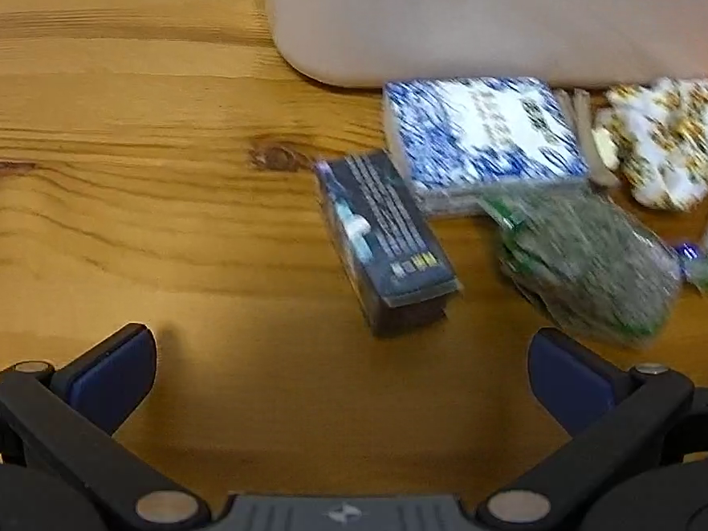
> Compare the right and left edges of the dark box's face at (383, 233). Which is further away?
The right edge
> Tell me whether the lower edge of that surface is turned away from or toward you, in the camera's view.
Toward me
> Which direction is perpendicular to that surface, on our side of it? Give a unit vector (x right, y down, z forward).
(0.10, -0.52, -0.85)
